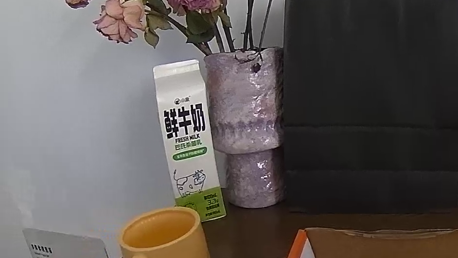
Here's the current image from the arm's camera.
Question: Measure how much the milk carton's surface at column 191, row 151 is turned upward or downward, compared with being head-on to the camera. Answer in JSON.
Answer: {"direction": "down", "degrees": 12}

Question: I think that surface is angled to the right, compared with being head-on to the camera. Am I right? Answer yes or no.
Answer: Yes

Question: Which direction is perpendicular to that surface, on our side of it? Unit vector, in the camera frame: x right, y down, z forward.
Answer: (0.24, 0.14, -0.96)

